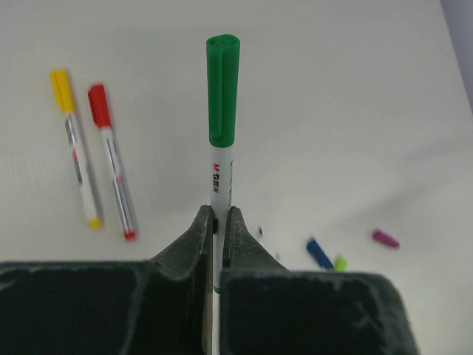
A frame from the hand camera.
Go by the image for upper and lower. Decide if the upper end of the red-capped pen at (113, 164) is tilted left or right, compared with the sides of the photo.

Left.

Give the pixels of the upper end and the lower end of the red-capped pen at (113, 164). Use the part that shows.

(95, 83) and (131, 240)

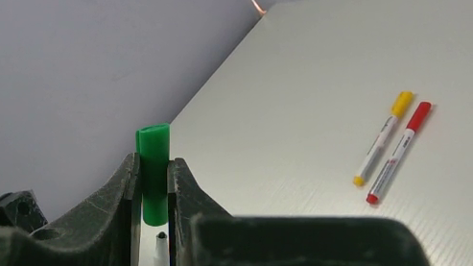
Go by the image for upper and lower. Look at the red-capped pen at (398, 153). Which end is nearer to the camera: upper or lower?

Lower.

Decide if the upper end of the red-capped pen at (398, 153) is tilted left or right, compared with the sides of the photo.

Right.

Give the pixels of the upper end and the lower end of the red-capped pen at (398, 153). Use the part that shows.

(427, 101) and (370, 203)

